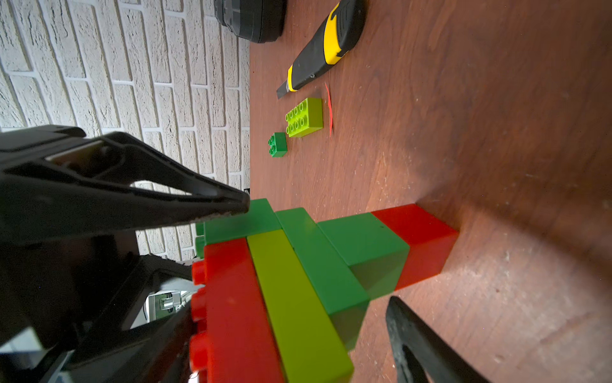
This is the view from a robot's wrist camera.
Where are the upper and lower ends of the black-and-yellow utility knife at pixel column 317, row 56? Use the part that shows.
column 366, row 6 and column 277, row 97
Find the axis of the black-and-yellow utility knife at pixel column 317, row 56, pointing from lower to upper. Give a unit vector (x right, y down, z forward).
[0.45, 0.06, -0.89]
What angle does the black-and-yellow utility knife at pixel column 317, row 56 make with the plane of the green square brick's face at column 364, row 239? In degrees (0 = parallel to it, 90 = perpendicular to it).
22 degrees.
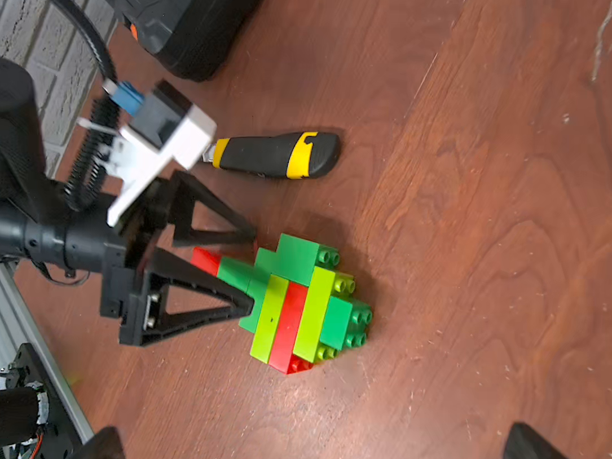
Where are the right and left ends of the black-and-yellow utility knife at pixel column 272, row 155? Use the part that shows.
column 339, row 158 and column 203, row 153
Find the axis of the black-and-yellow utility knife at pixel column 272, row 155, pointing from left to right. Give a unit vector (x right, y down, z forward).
[0.84, 0.12, -0.53]
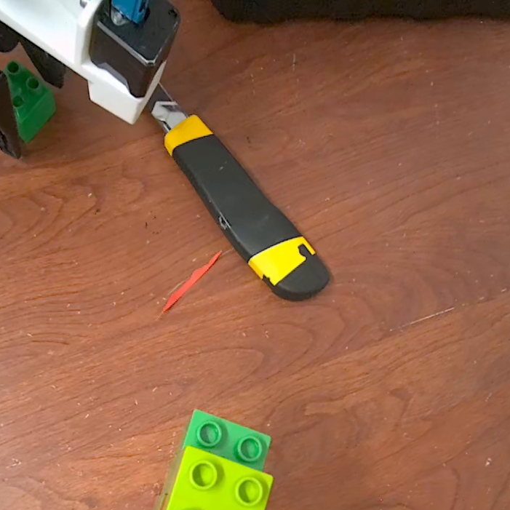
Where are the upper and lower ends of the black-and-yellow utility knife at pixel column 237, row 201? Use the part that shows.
column 152, row 92 and column 313, row 297
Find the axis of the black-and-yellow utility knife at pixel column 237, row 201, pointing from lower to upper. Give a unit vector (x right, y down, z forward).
[-0.65, -0.74, 0.17]
